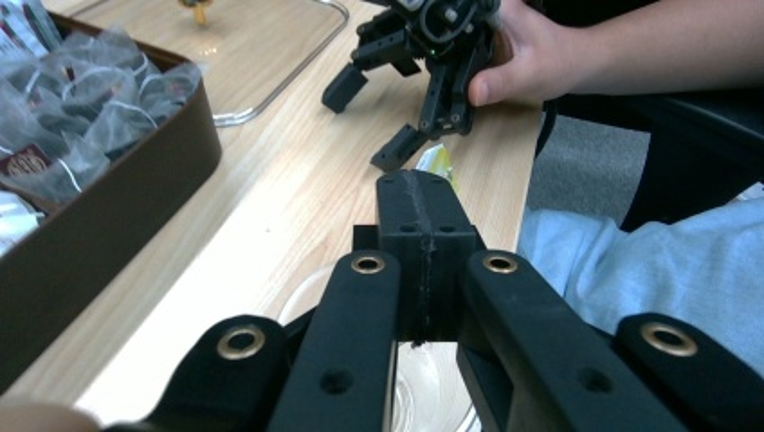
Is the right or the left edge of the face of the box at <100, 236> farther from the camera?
Right.
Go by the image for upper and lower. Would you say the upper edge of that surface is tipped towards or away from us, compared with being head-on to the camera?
Towards.
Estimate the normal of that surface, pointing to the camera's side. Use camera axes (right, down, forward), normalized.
(0.92, 0.36, -0.13)
